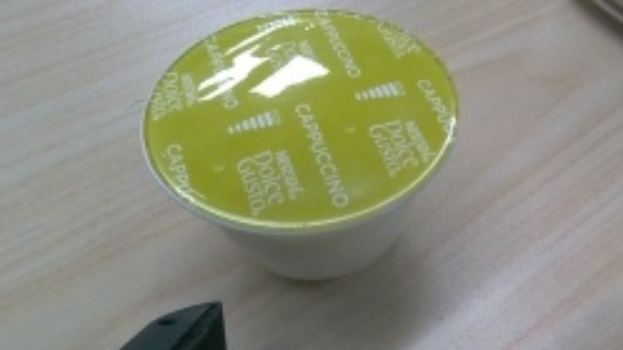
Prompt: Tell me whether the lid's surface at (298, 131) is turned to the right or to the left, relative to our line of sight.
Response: To the left

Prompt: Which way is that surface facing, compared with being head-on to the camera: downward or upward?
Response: Upward

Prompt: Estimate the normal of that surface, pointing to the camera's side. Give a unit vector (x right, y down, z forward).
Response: [-0.09, -0.68, -0.73]

